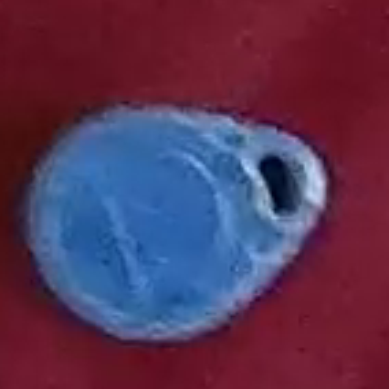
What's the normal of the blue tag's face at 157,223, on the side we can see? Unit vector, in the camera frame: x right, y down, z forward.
[-0.15, -0.03, -0.99]
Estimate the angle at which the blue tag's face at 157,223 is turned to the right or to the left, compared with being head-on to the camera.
to the left by 10°
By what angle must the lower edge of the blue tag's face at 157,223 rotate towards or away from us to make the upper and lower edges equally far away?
turn it away from us by 1°
